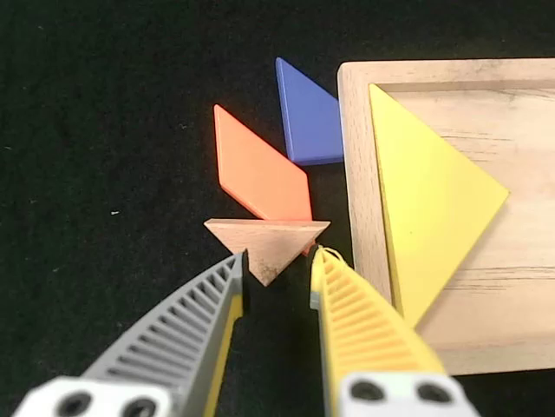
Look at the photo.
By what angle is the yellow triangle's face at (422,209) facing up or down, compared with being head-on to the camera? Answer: 13 degrees up
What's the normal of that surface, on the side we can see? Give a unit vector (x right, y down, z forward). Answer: x=-0.02, y=-0.22, z=-0.98
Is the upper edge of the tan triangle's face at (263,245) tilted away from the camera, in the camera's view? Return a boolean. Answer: false
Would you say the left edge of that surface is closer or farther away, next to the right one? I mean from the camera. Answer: farther away
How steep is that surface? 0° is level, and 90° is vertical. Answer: 27 degrees
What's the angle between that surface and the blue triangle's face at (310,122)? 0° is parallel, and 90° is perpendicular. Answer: 27 degrees
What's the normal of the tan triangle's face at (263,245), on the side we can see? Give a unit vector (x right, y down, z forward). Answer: x=-0.26, y=0.16, z=-0.95
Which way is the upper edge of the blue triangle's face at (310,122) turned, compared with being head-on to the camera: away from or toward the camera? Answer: away
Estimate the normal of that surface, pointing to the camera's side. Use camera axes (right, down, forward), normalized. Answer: x=0.03, y=-0.22, z=-0.98
